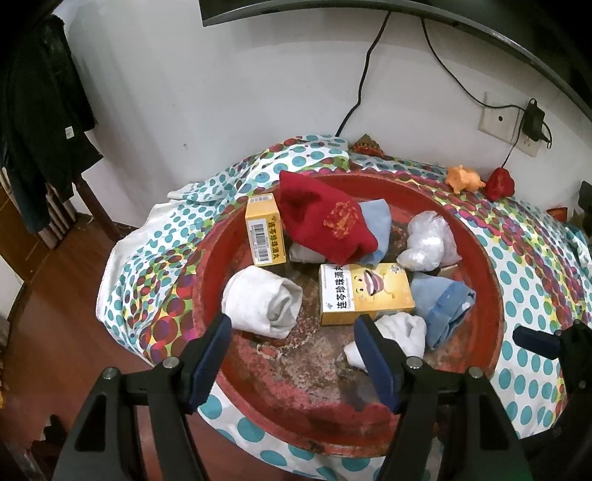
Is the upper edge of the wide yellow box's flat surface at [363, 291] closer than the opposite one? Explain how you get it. Normal (right, down, forward): x=-0.05, y=-0.66, z=-0.75
Result: No
